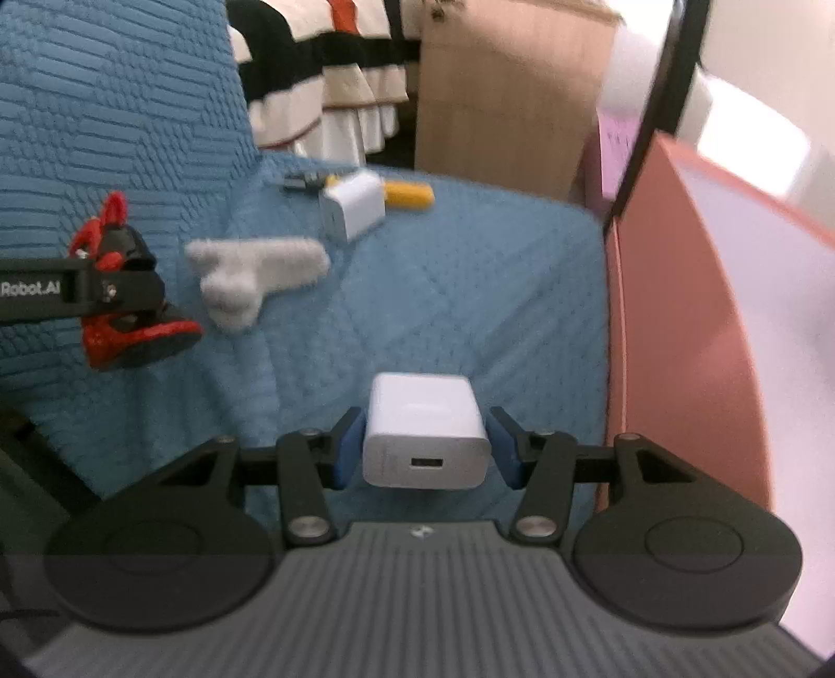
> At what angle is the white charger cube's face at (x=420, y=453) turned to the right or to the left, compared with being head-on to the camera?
To the right by 1 deg
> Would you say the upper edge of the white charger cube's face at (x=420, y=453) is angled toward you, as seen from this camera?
Yes
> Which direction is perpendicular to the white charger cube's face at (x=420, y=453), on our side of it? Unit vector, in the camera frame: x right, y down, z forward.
[0.01, 0.28, -0.96]
